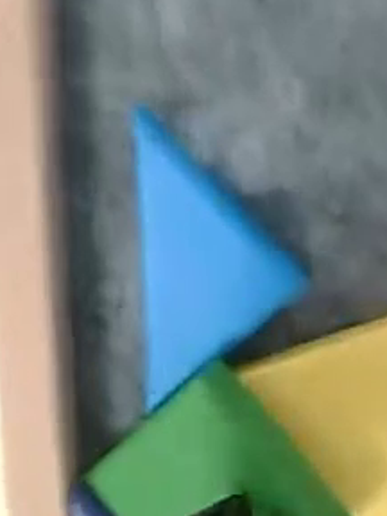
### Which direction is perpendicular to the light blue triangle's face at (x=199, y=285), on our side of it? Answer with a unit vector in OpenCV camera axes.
x=-0.18, y=0.23, z=-0.95

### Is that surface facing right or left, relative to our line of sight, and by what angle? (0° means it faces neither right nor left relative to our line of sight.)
11° left

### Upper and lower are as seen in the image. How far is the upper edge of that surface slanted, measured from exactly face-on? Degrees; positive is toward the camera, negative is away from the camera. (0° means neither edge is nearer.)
16

